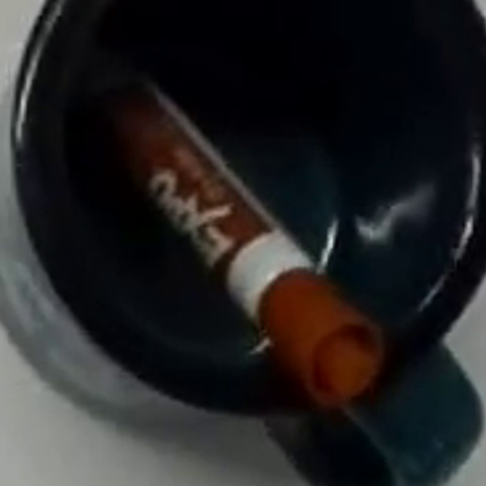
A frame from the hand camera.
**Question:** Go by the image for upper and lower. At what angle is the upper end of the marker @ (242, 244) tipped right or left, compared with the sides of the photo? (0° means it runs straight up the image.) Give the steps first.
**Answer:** Ends: upper (113, 89); lower (365, 392)
Result: 40 degrees left.

